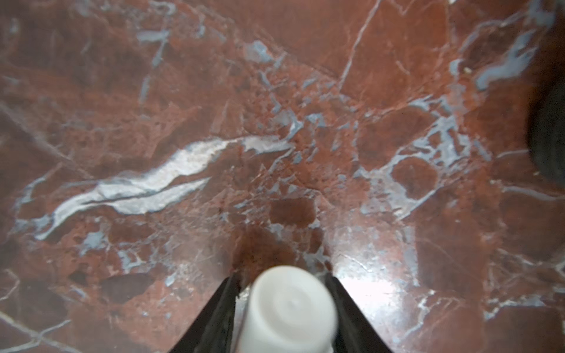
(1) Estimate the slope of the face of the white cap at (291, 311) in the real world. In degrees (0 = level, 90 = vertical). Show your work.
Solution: Normal (right, down, forward): (0.18, -0.79, -0.59)
Up: (-0.01, 0.22, -0.97)
Result: 67°.
